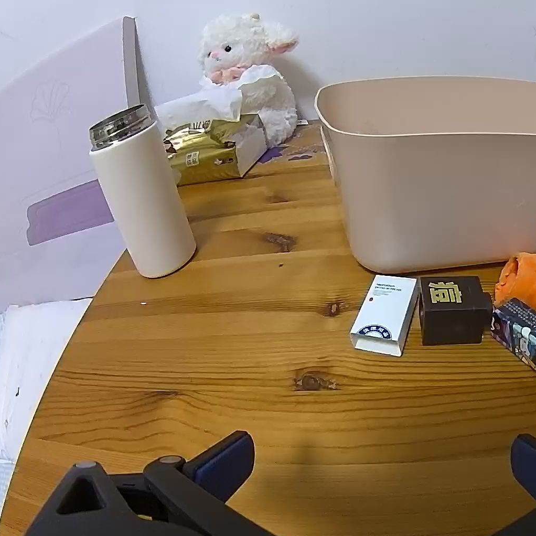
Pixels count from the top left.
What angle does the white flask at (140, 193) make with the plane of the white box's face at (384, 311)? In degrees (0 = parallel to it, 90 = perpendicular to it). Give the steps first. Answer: Ends: lower (170, 272); upper (116, 113)
Axis, upper to lower (right, down, forward): (0.20, 0.78, 0.59)
Other normal: (-0.26, -0.77, -0.58)
Result: 86 degrees.
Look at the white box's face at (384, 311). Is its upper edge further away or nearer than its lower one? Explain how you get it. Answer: Normal (right, down, forward): (-0.26, -0.77, -0.58)
Result: Further away.
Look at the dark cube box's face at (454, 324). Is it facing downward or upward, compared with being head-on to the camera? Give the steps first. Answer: Normal (right, down, forward): (-0.20, 0.59, -0.78)
Result: Down.
